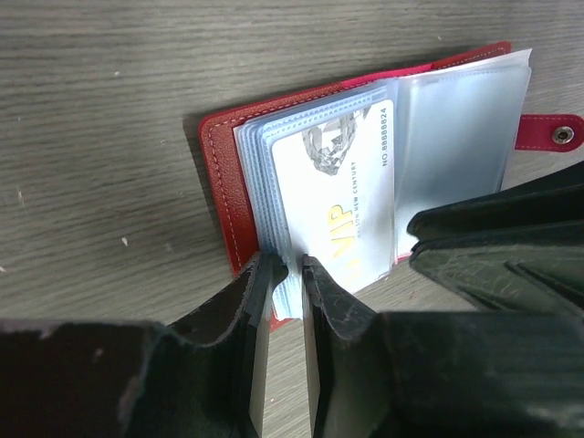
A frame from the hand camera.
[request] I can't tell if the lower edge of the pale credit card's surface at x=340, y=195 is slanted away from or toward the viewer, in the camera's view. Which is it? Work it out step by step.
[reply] Normal (right, down, forward): x=0.52, y=0.37, z=-0.77
Result: Away from the viewer.
